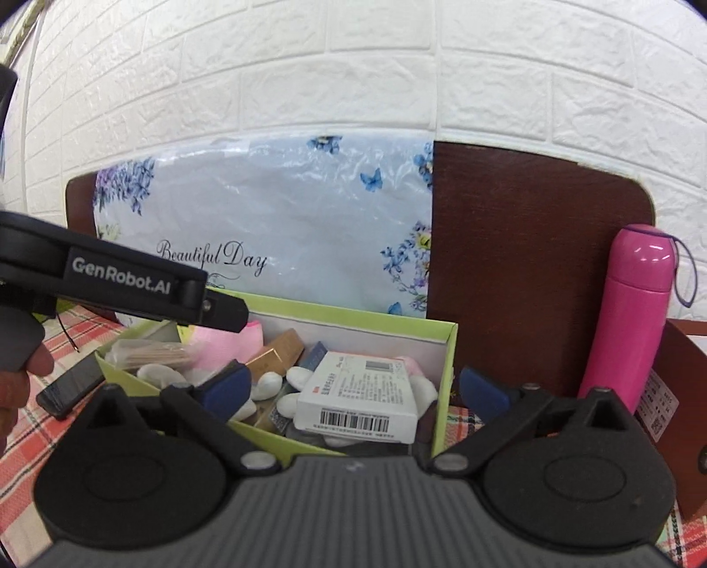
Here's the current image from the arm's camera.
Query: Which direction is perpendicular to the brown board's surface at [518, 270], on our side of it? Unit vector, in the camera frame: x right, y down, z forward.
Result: (-0.29, 0.29, -0.91)
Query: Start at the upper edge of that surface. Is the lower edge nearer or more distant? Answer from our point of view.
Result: More distant.
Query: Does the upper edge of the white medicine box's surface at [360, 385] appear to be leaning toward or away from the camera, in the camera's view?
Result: Away from the camera.
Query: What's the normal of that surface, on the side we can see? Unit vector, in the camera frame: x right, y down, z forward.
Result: (0.02, -0.99, -0.14)
